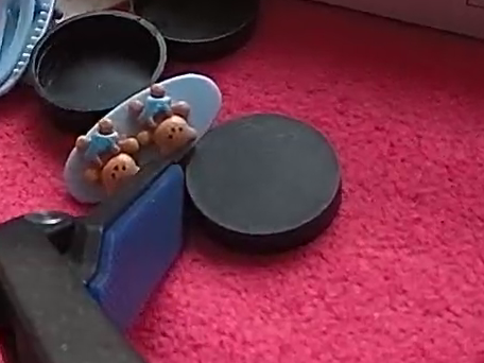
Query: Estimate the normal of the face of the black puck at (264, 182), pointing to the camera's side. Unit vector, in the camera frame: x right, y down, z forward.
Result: [-0.03, -0.62, -0.79]
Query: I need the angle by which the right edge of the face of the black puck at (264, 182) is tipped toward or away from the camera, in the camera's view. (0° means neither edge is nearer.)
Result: Toward the camera by 1°.
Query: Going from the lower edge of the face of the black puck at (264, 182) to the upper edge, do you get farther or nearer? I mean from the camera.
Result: Farther.
